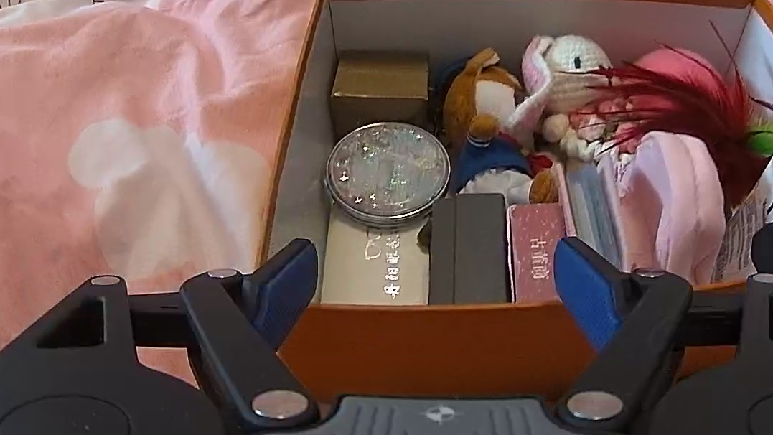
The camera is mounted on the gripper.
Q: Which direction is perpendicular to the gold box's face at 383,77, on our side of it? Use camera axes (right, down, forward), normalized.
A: [-0.05, -0.53, -0.85]
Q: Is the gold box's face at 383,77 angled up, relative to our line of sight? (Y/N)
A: Y
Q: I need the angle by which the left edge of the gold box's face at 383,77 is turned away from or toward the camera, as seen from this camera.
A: 4° away.
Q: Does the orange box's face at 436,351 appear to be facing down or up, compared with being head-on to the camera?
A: Down.
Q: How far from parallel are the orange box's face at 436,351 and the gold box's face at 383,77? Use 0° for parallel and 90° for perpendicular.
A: 85°.
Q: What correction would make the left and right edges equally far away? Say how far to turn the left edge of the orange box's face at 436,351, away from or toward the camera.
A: 0°.
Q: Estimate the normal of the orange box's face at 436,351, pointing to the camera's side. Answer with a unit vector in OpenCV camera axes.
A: [-0.06, 0.80, -0.59]
